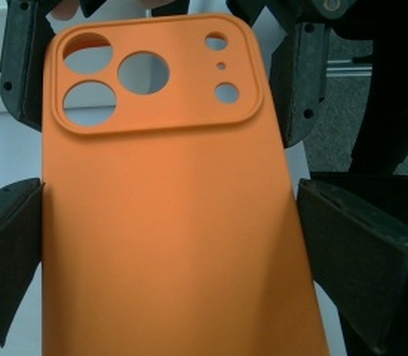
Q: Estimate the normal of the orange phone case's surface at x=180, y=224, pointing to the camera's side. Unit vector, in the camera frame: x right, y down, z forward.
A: [0.18, -0.30, -0.94]
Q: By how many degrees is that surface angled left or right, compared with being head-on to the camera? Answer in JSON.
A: {"direction": "right", "degrees": 7}
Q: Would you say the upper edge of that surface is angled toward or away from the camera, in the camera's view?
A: Away.
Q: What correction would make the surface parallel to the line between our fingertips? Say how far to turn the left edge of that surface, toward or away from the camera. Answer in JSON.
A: {"turn": "toward", "degrees": 1}
